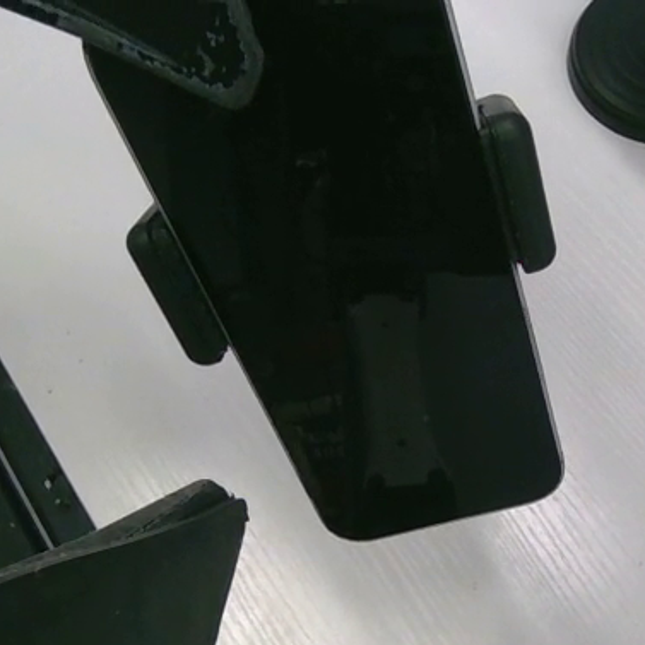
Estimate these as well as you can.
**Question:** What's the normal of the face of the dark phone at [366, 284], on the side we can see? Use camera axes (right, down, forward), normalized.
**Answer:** x=-0.08, y=0.48, z=-0.87

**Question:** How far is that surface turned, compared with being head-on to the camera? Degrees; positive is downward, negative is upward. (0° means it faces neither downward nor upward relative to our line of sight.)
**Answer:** 26

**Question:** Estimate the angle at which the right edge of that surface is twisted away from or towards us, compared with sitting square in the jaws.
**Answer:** Away from us by 5 degrees

